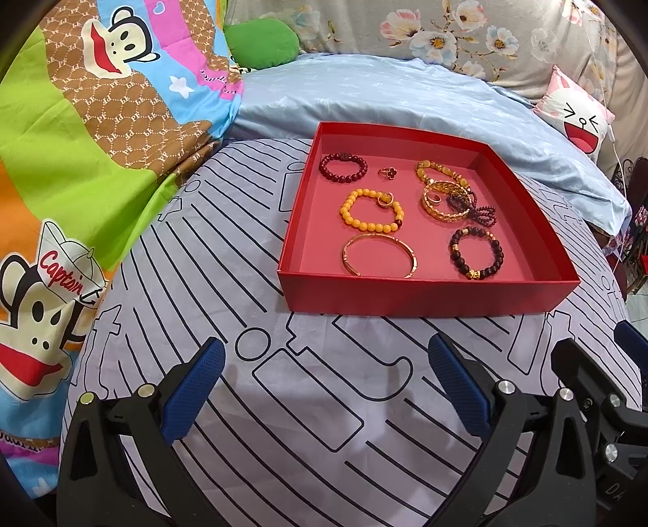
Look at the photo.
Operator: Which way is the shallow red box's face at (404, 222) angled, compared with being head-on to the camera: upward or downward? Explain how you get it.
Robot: Normal (right, down, forward): [-0.03, -0.61, -0.79]
Result: up
